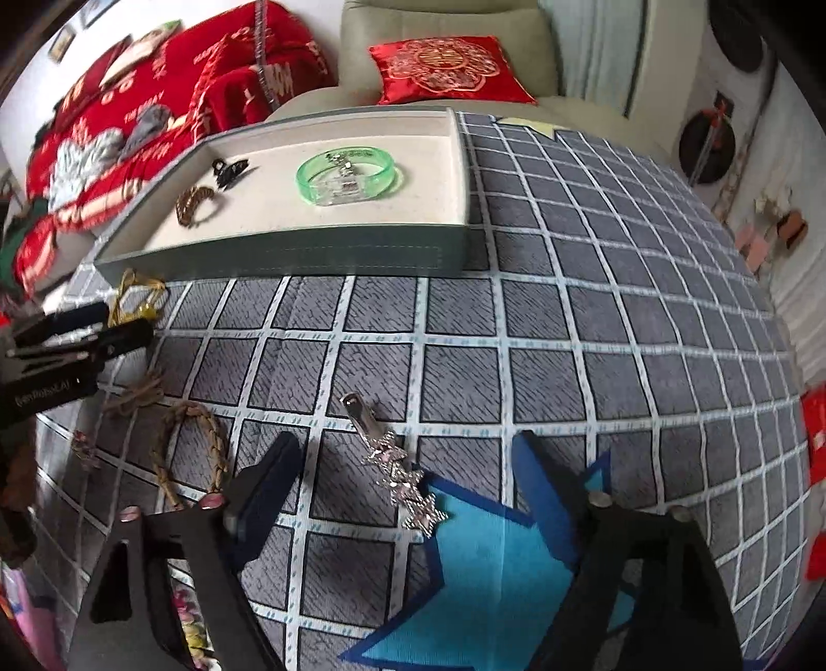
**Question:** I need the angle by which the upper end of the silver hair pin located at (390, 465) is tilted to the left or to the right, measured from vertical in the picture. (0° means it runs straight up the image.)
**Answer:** To the left by 31°

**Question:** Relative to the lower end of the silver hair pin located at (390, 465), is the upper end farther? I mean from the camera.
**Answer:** Yes

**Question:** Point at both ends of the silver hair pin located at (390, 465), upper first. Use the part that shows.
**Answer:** (348, 392) and (434, 535)

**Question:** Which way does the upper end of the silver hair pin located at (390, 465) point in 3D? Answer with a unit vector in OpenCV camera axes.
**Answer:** [-0.52, -0.72, 0.45]

